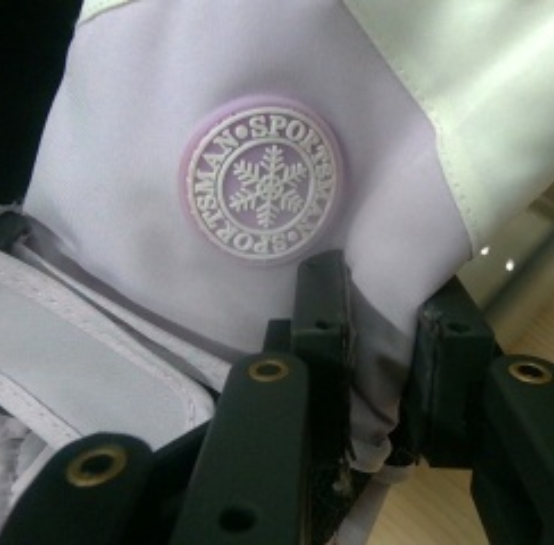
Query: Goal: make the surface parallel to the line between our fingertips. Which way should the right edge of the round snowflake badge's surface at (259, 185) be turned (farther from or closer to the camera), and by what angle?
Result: Turn it closer to the camera by 2°
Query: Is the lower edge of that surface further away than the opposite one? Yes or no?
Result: Yes
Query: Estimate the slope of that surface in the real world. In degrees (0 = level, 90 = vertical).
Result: 51°
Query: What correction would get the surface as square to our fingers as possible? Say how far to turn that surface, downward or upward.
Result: Turn it upward by 1°
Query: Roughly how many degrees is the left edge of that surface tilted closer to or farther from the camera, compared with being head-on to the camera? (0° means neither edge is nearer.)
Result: Farther from the camera by 5°
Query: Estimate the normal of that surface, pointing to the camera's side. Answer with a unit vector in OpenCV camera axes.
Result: (-0.05, 0.32, -0.95)
